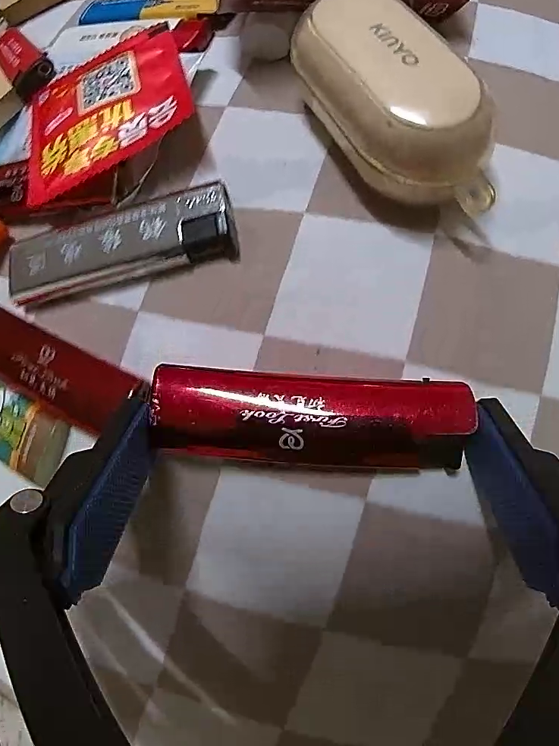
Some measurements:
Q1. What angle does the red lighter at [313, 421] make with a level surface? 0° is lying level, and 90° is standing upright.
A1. 4 degrees

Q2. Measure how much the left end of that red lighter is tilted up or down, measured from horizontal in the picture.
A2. up by 4 degrees

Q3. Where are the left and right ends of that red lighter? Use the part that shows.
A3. [150, 403] and [476, 428]

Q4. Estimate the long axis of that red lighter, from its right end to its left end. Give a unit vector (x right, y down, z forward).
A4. (-0.99, -0.08, 0.10)

